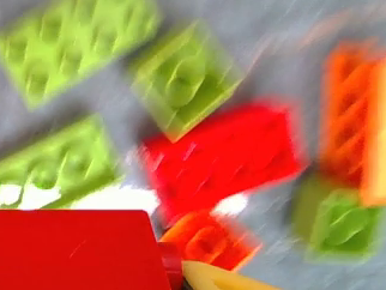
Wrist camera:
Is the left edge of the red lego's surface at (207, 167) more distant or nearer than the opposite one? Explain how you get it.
Normal (right, down, forward): [0.38, 0.30, -0.88]
Result: Nearer.

